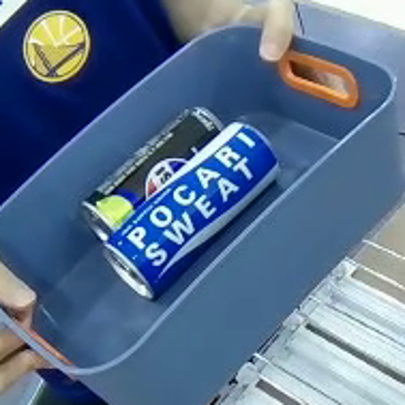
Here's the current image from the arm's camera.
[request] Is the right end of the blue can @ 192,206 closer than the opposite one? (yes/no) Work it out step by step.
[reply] Ends: right 266,137; left 121,277
Axis, left to right (right, down, forward): [0.70, -0.66, 0.28]
Result: no
